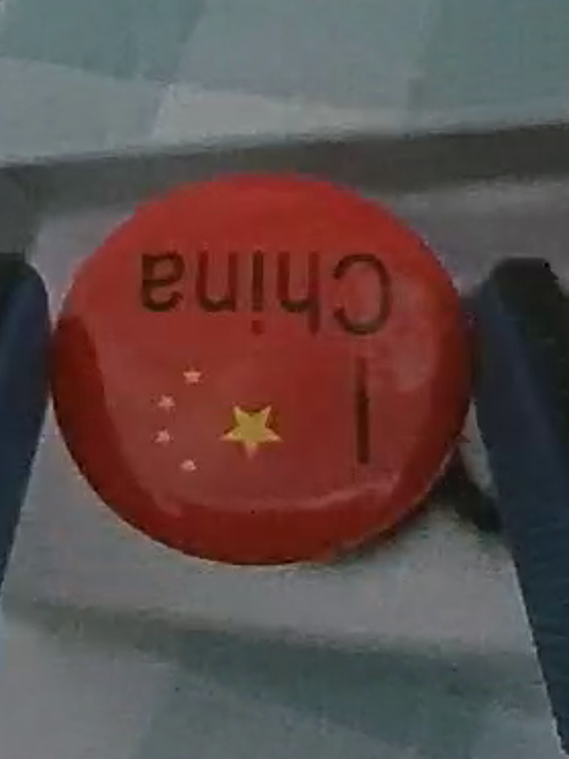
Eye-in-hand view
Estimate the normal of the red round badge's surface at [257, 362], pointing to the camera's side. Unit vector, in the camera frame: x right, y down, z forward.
(0.02, -0.28, -0.96)

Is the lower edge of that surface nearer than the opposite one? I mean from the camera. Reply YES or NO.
YES

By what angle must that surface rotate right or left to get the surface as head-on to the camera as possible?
0°

